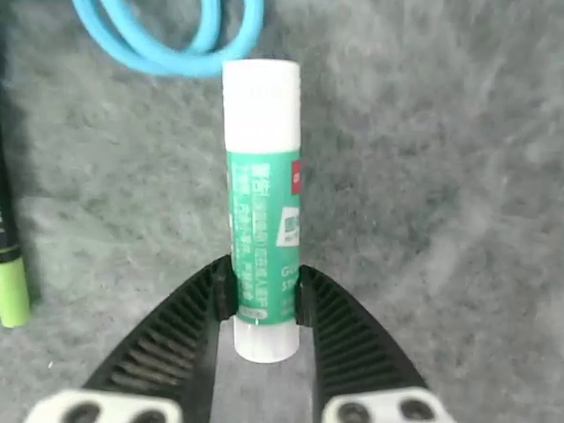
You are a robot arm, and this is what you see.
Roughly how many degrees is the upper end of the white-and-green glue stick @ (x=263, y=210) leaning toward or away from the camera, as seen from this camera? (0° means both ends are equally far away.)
Toward by 22 degrees.
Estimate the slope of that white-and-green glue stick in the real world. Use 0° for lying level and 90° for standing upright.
2 degrees.
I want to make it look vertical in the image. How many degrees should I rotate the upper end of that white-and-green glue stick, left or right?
Turn it right by 1 degree.
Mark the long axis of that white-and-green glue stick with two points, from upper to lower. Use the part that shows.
(x=262, y=58) and (x=265, y=363)
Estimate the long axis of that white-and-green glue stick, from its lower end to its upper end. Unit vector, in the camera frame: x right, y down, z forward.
[0.01, -0.94, -0.33]
